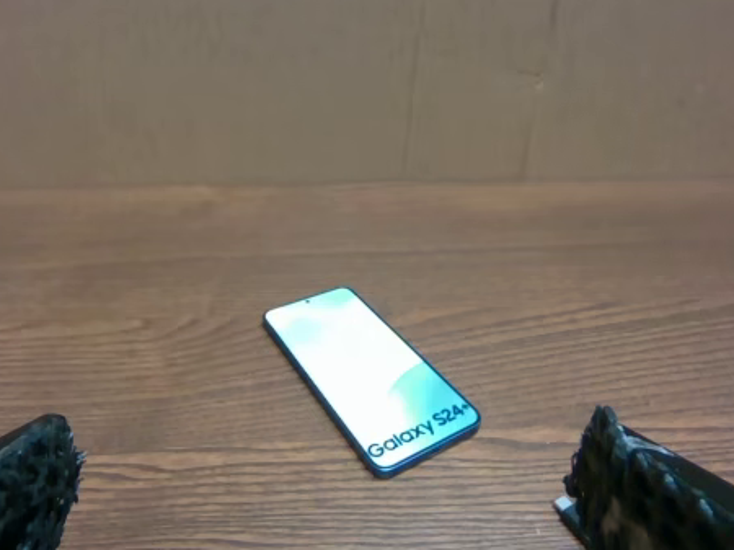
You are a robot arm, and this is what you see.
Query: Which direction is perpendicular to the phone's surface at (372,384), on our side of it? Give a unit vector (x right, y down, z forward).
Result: (0.04, -0.83, -0.56)
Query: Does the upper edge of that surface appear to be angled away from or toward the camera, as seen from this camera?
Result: away
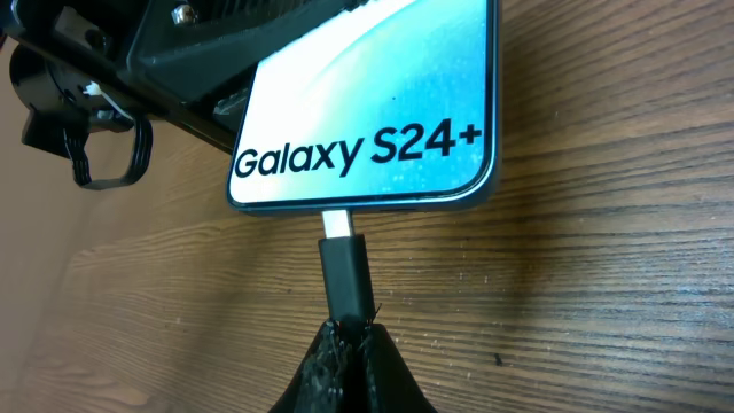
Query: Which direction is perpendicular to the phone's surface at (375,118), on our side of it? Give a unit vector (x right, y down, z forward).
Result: (-0.43, -0.30, -0.85)
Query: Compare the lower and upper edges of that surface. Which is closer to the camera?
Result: lower
